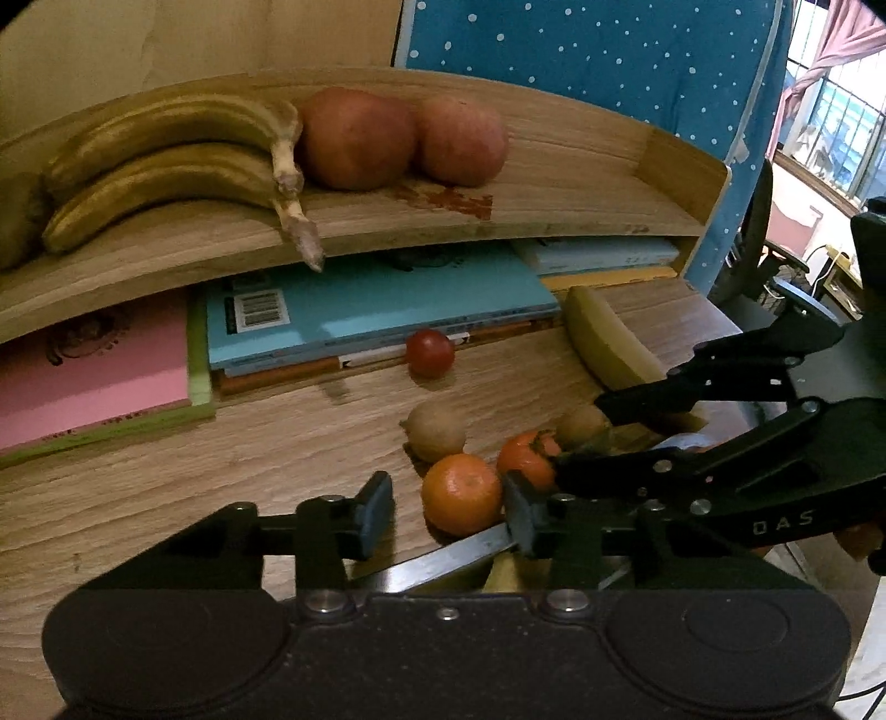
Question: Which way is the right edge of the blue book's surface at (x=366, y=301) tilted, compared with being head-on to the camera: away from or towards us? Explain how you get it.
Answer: Normal (right, down, forward): (0.23, -0.66, -0.72)
Result: away

